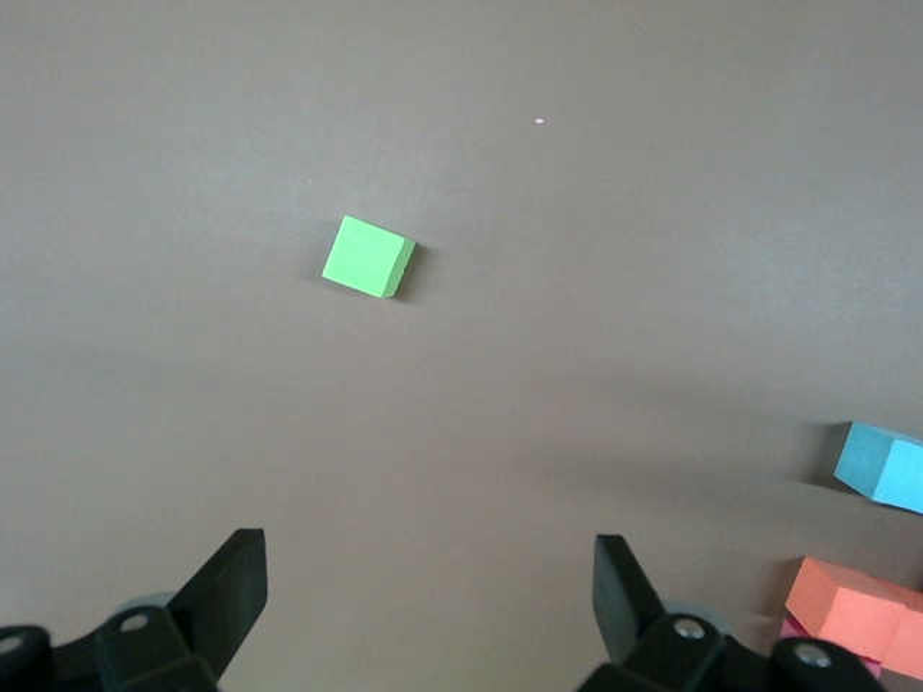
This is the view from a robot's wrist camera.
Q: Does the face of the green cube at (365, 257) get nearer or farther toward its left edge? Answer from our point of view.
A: Farther.
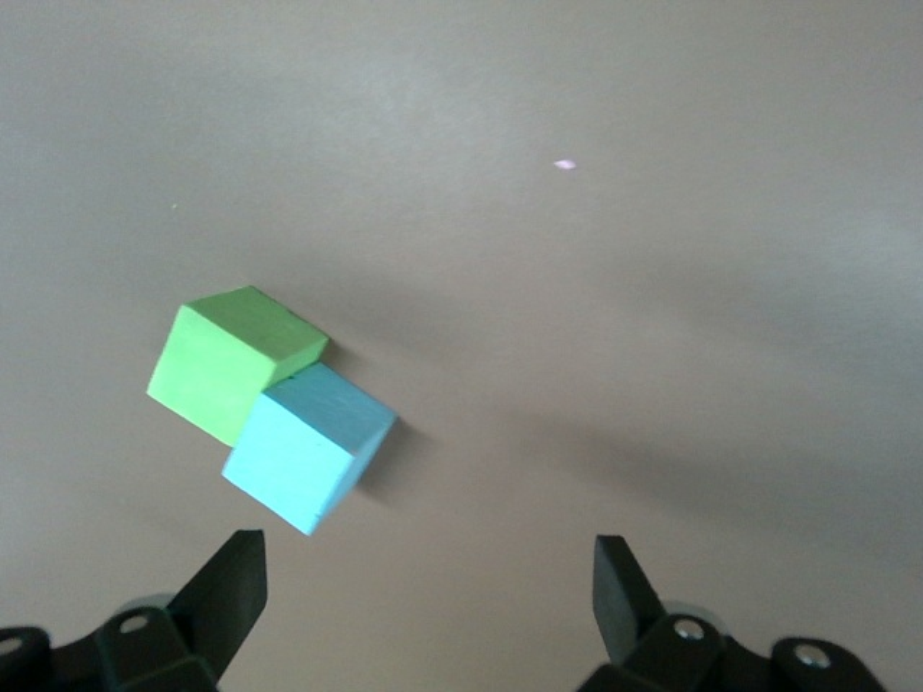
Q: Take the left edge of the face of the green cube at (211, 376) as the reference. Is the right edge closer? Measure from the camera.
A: Yes.
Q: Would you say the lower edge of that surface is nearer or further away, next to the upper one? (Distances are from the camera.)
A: Further away.
